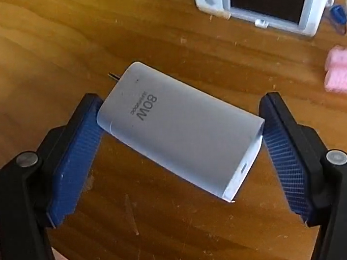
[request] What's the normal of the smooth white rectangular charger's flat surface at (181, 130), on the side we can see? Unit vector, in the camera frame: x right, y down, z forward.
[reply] [-0.24, -0.29, -0.93]
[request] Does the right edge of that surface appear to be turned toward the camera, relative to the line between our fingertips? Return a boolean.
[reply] true
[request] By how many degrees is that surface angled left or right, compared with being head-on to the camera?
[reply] 13 degrees left
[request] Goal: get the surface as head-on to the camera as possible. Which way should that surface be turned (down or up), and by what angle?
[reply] turn it 17 degrees down
